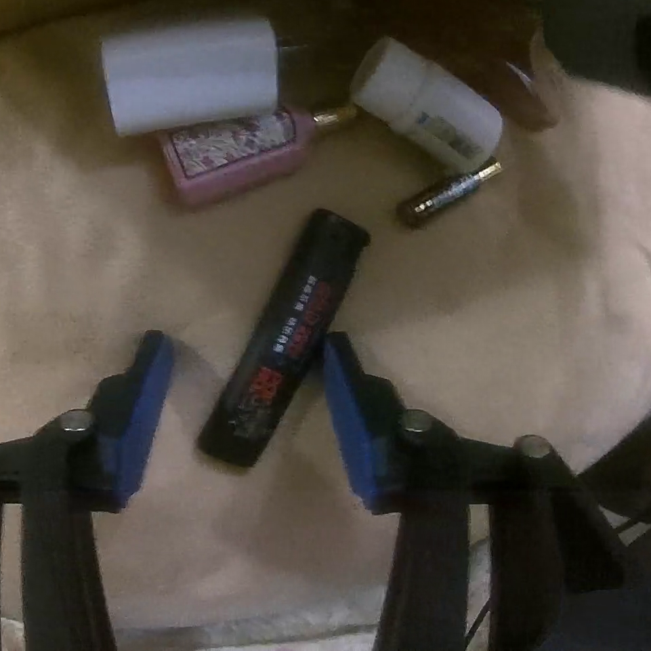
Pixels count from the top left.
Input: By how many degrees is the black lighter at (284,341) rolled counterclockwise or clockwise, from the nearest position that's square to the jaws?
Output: 29° clockwise
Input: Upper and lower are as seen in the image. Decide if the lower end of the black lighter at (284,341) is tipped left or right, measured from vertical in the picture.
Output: Left
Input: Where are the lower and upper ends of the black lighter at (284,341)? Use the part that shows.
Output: (219,462) and (343,216)
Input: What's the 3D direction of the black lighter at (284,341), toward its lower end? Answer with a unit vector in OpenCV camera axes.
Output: [-0.42, 0.90, -0.06]
